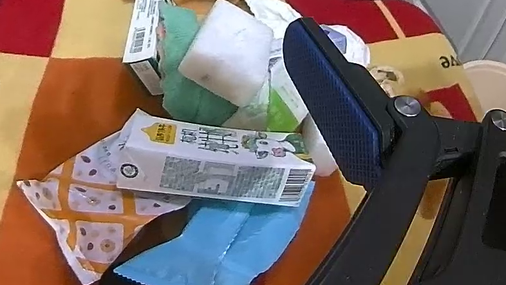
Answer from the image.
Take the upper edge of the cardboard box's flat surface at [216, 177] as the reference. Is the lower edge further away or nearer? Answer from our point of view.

Further away

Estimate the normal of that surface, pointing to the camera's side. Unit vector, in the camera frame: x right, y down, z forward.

(0.15, 0.40, -0.91)

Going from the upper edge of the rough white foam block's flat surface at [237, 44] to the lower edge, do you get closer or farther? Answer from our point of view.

Closer

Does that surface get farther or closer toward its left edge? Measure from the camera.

Closer

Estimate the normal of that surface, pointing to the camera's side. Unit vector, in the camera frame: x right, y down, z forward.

(0.54, -0.54, -0.65)

